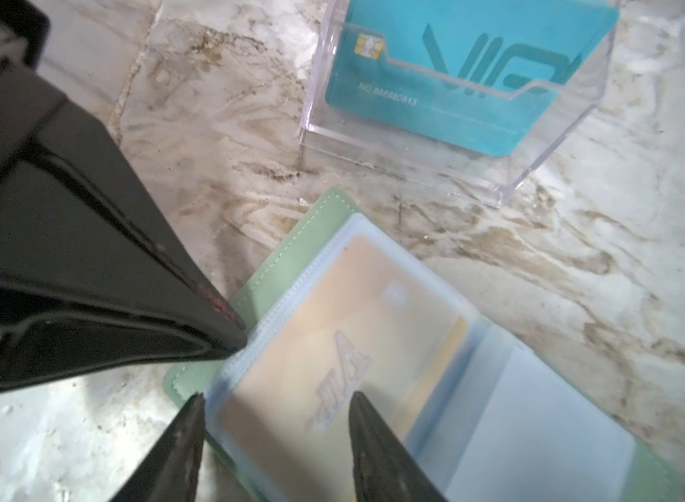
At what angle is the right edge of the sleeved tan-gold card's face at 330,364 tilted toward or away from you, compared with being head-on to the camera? Away by 10 degrees.
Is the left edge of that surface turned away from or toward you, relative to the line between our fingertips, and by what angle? Away by 1 degree.
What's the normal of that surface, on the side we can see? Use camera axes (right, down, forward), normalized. [0.21, -0.32, -0.92]
